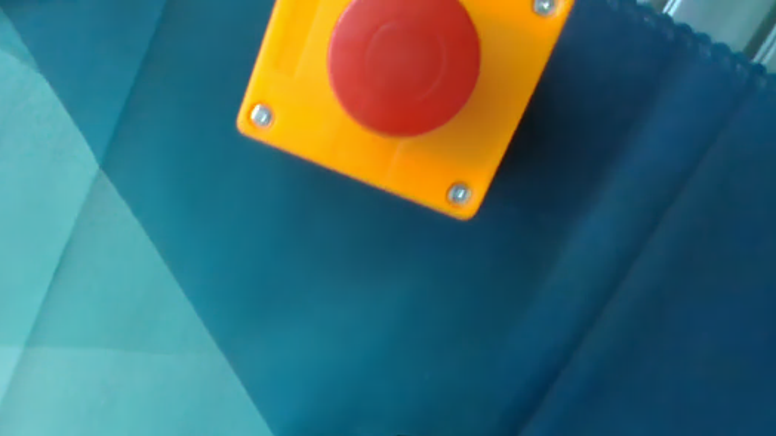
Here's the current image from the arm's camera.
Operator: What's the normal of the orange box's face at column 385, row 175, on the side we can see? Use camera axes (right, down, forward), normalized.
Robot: x=0.03, y=0.21, z=-0.98
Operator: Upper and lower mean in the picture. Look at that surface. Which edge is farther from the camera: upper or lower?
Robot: lower
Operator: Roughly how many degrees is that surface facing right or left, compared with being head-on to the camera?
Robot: right by 2 degrees
